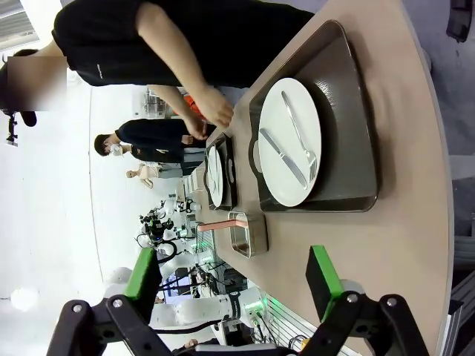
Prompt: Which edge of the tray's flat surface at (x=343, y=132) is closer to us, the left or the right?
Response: the right edge

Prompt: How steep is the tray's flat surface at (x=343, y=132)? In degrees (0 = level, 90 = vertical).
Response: 4°

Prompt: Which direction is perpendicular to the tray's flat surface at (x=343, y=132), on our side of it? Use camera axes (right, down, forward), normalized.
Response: [-0.92, 0.06, -0.38]

